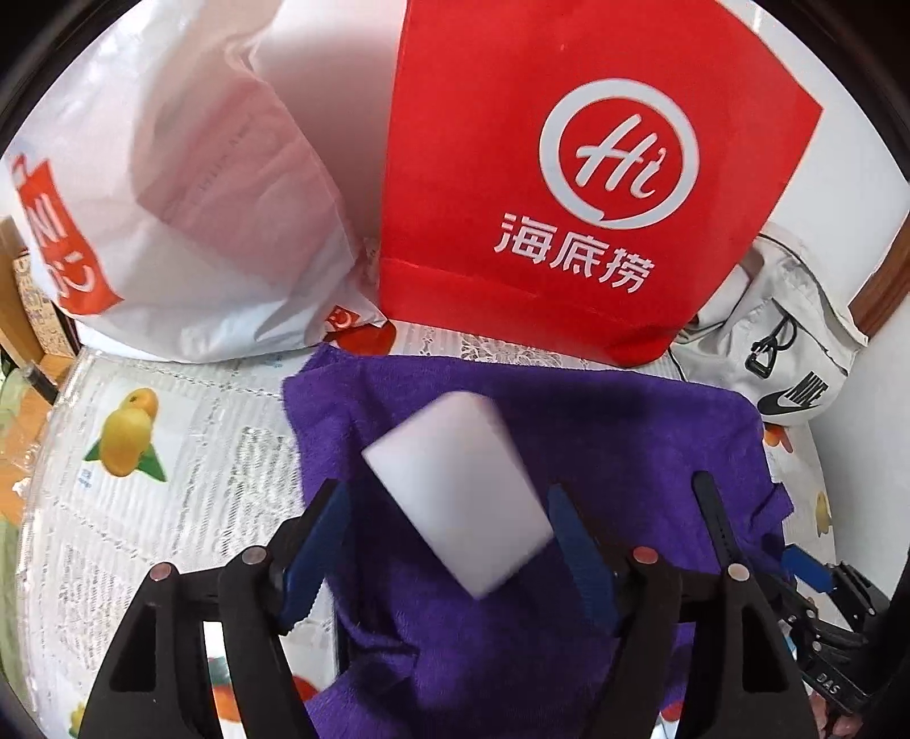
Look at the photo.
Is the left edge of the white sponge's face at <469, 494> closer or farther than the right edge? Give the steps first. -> Normal (right, down, forward): (0.15, -0.21, -0.97)
Result: closer
